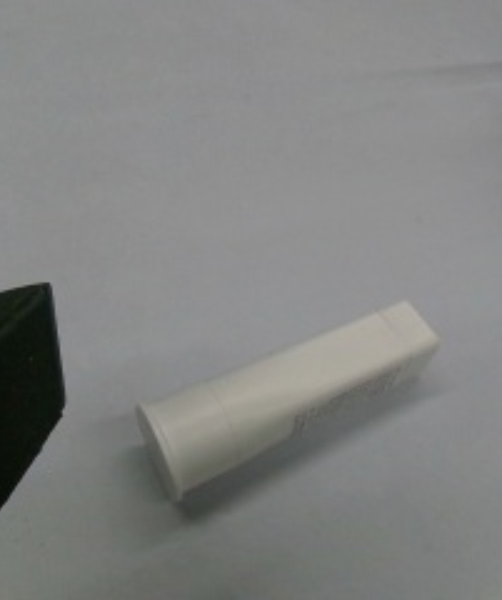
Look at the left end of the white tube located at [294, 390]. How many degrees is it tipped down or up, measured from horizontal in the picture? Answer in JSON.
{"direction": "down", "degrees": 25}
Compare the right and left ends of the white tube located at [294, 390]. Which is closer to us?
Left
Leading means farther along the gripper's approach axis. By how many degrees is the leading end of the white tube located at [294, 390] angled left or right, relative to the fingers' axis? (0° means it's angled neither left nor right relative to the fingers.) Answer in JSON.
{"direction": "right", "degrees": 60}
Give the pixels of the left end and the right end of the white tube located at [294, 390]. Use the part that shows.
[153, 457] and [431, 325]
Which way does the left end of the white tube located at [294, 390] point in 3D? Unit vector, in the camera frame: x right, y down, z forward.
[-0.87, 0.33, -0.35]
